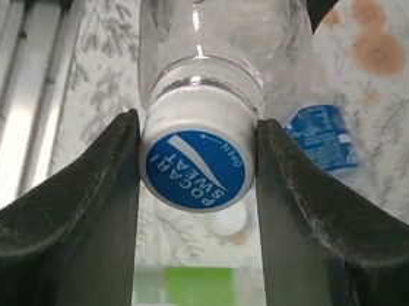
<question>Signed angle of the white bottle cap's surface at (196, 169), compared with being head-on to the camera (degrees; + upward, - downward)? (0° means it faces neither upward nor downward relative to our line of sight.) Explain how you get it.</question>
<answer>Normal (right, down, forward): x=-0.02, y=0.62, z=-0.79
Result: -40</answer>
